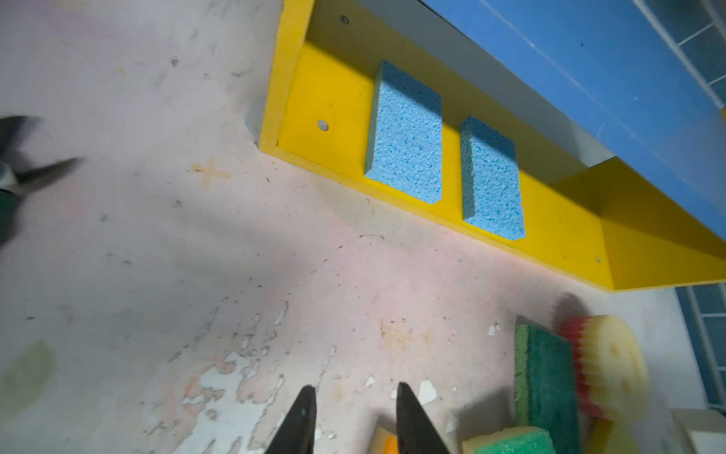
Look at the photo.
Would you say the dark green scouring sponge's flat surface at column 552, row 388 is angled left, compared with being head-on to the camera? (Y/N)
N
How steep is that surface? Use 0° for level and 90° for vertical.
1 degree
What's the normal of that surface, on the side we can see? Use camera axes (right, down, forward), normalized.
x=0.45, y=-0.31, z=-0.84
